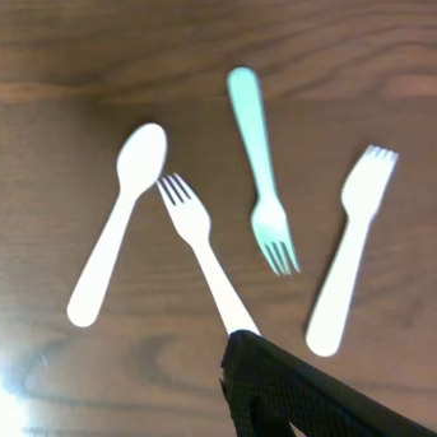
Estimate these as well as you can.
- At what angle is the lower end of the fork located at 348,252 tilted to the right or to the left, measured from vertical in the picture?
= Left by 16°.
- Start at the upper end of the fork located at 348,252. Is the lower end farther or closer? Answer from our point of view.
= Closer.
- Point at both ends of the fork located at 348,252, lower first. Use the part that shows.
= 319,355 and 377,146
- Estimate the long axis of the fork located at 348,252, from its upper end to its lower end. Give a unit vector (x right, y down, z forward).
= x=-0.26, y=0.95, z=-0.16
